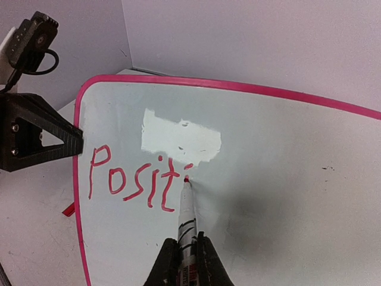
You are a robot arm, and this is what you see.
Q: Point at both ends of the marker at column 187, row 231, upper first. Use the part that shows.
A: column 186, row 177 and column 188, row 285
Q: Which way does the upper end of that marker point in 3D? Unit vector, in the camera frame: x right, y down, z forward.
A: (-0.02, -0.32, 0.95)
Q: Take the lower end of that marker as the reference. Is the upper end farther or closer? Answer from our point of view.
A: farther
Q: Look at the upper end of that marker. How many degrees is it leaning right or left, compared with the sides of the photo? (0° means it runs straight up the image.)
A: 1 degree left
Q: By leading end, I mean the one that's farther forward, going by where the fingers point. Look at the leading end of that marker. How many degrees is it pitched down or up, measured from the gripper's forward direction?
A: 8 degrees down
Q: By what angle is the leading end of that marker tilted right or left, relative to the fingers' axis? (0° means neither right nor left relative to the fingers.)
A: 0 degrees
